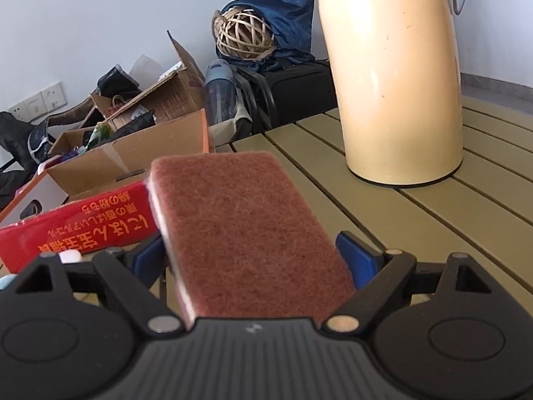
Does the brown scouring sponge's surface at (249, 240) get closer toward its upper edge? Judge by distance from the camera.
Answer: No.
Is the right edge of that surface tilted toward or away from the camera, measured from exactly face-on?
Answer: Away.
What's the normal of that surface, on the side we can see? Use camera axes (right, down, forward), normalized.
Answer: x=0.25, y=-0.63, z=-0.73
